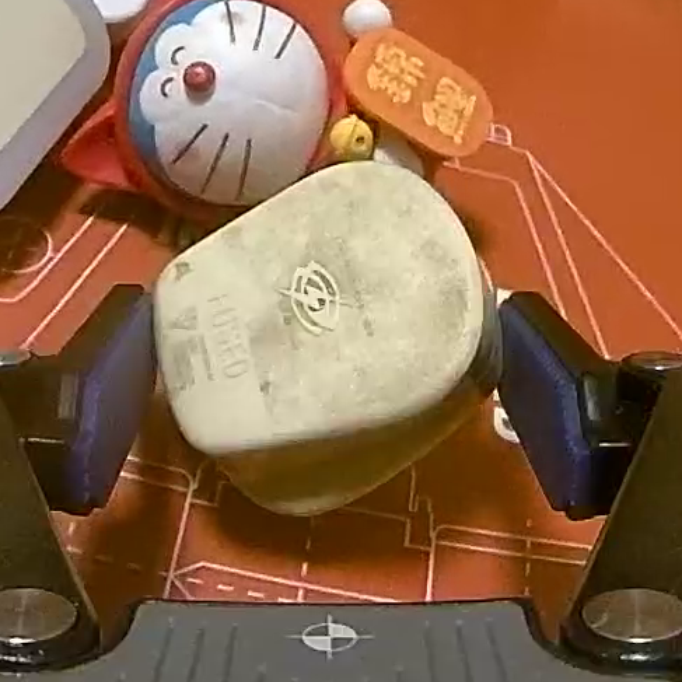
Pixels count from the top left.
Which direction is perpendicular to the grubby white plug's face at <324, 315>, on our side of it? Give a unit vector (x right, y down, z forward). (-0.33, -0.32, -0.89)
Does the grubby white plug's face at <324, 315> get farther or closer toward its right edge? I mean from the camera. Closer.
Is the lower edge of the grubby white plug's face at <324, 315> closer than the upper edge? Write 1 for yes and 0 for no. 1
